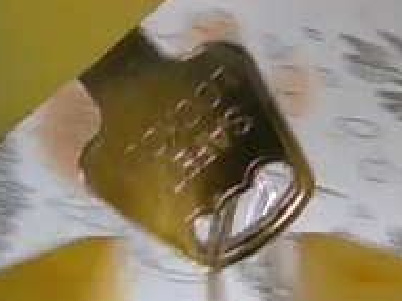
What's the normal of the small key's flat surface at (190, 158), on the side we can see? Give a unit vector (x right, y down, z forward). x=-0.12, y=0.27, z=-0.96
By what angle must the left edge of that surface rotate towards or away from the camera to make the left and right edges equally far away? turn it 8° towards the camera
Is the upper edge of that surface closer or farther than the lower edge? closer
